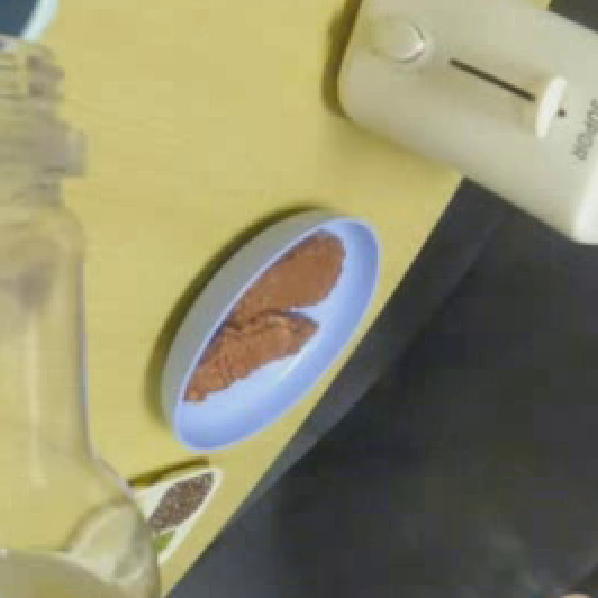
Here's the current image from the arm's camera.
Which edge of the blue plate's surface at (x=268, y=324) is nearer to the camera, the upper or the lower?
upper
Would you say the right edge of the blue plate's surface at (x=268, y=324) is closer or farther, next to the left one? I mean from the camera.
farther
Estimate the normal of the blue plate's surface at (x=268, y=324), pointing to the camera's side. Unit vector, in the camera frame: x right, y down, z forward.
x=0.74, y=0.53, z=-0.41
